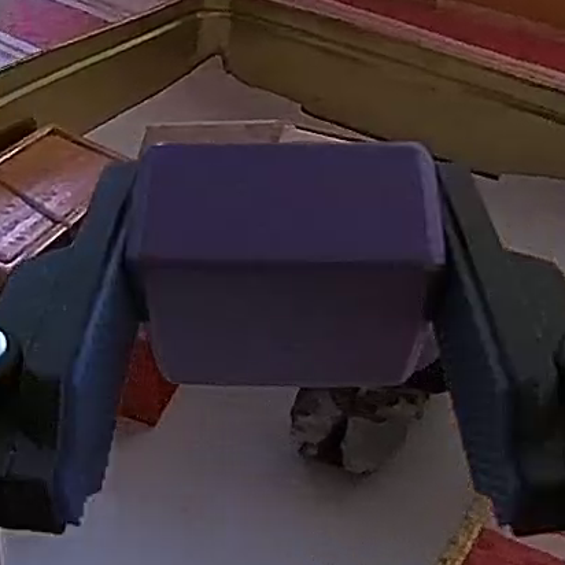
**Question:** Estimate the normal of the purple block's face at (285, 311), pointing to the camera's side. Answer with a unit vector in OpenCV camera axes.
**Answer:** [-0.04, 0.81, -0.58]

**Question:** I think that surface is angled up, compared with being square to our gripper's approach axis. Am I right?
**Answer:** Nope.

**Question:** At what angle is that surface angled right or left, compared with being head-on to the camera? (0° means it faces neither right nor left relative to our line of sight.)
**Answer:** Left by 3 deg.

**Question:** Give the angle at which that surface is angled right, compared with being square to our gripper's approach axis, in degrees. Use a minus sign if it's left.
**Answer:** -2

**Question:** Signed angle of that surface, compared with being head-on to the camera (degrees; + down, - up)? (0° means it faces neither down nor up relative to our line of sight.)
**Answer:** 56

